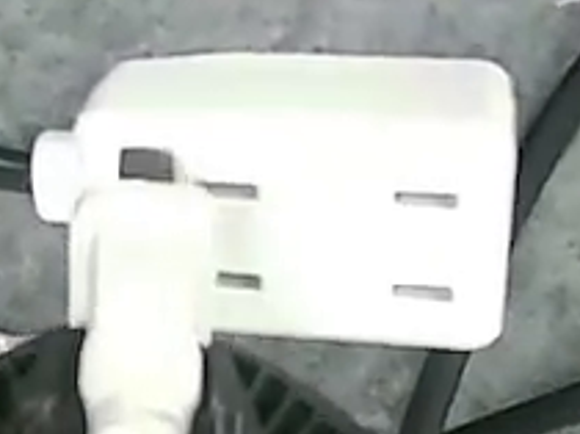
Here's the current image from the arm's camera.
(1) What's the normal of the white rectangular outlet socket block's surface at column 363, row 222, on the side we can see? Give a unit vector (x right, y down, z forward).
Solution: [-0.06, 0.44, -0.90]
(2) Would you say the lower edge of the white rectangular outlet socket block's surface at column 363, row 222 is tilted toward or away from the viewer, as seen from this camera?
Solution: away
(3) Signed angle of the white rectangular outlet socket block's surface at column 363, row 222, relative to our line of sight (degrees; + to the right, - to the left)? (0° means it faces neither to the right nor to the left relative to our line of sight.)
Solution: -1
